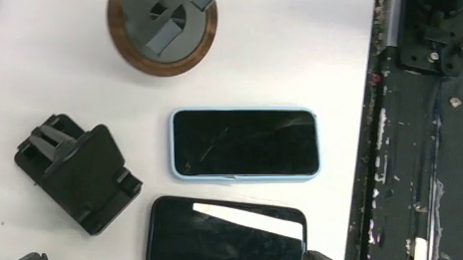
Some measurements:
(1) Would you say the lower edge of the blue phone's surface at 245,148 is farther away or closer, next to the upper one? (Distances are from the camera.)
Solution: closer
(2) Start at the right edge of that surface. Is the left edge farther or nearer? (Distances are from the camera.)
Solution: nearer
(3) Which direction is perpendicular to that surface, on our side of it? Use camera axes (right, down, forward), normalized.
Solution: x=0.15, y=-0.36, z=-0.92
